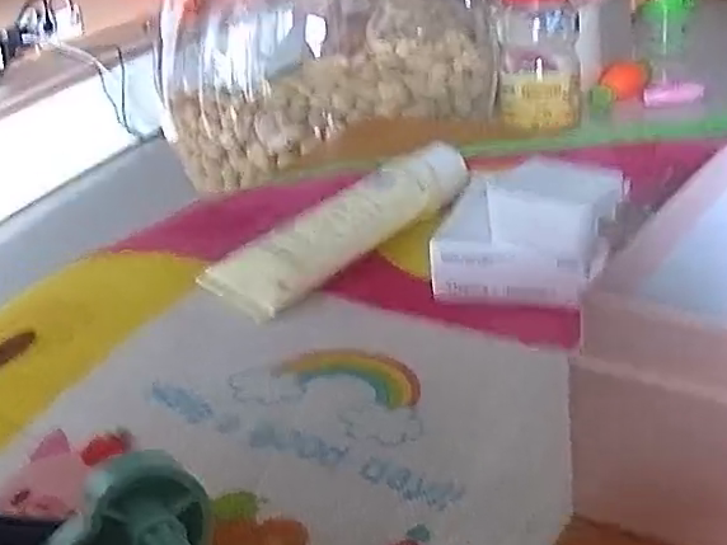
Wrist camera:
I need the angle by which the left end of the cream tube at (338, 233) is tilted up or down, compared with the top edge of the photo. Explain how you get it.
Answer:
Ends: left (216, 313); right (462, 157)
Result: 32° down
